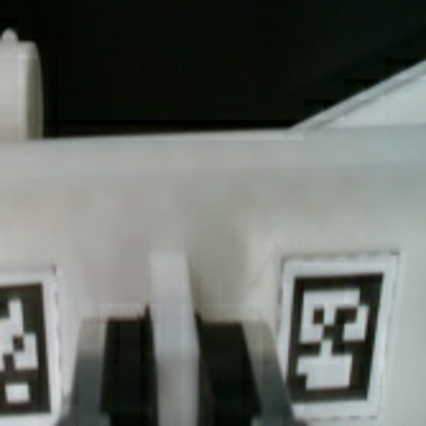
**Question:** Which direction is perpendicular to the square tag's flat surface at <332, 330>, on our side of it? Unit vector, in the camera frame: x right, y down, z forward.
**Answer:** x=0.19, y=0.37, z=-0.91

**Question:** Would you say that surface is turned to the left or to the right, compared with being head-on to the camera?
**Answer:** to the right

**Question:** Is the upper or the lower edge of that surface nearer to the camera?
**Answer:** the upper edge

